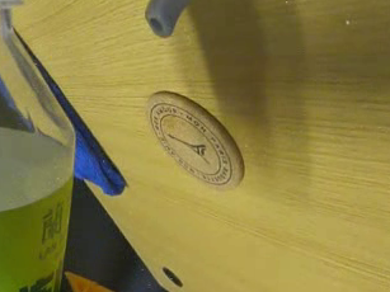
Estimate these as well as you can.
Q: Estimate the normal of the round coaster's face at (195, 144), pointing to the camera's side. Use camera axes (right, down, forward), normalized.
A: x=-0.64, y=0.61, z=-0.46
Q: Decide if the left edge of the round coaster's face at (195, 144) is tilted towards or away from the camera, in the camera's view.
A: away
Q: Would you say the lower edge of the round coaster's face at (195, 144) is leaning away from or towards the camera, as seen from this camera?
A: away
